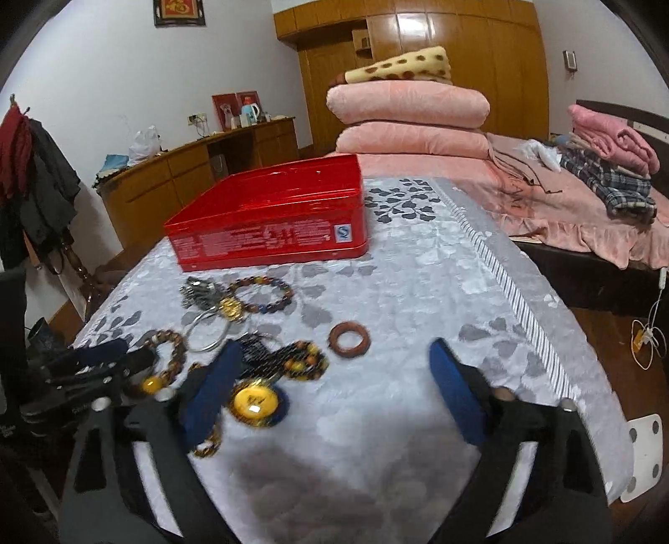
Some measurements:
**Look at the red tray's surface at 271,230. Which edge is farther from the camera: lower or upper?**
lower

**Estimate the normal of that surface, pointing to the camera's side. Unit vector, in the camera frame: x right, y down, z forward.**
[-0.06, 0.58, -0.81]

